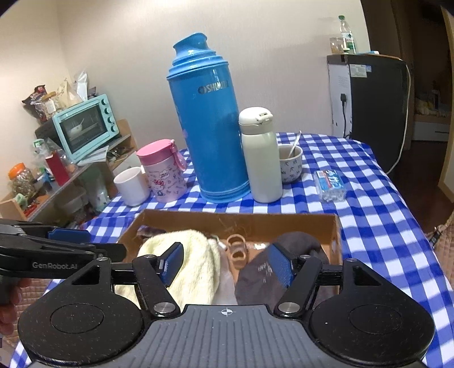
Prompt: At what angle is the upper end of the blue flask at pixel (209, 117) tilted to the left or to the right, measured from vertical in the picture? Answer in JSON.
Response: {"direction": "left", "degrees": 11}

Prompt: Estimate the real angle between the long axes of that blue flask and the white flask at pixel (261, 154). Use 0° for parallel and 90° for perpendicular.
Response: 4°

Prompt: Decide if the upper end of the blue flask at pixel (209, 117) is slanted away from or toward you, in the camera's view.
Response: toward

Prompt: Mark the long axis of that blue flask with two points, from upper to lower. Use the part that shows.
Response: (193, 33) and (226, 202)

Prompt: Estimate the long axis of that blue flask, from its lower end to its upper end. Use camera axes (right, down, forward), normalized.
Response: [-0.16, -0.87, -0.46]

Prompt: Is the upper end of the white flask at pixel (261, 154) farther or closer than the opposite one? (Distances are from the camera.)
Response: closer

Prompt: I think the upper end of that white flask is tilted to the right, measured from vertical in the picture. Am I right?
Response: nope

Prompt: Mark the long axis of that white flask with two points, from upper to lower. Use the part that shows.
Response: (252, 107) and (268, 202)

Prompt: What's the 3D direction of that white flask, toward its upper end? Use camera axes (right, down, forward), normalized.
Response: [-0.23, -0.84, -0.49]

